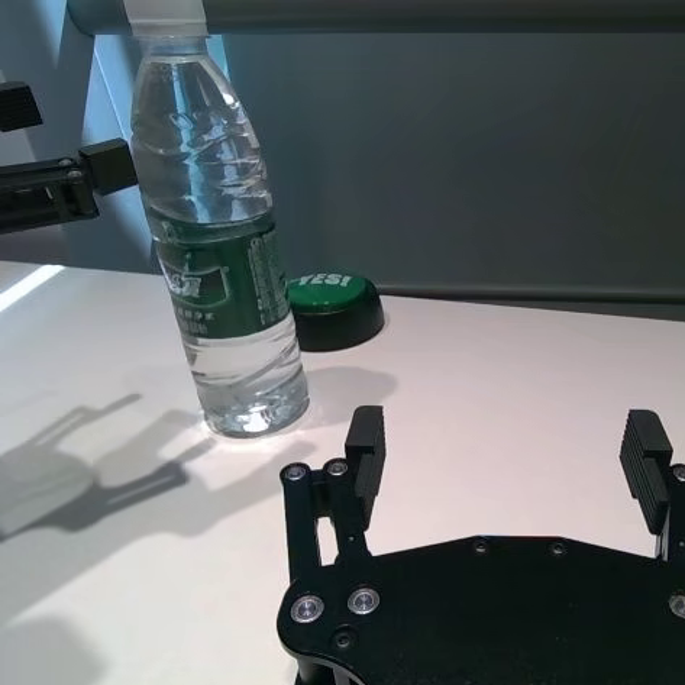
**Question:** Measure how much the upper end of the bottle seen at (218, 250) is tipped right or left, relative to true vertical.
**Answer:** 0 deg

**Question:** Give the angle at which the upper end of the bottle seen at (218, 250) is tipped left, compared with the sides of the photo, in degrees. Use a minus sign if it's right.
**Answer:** 13

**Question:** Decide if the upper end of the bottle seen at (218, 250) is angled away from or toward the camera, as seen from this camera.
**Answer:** toward the camera

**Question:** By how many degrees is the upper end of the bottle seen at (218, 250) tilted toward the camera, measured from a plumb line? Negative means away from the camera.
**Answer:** -3

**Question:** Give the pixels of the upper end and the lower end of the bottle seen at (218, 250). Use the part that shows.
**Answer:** (170, 37) and (260, 434)

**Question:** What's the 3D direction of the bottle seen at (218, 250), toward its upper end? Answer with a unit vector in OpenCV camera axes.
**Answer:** (-0.12, -0.90, -0.43)

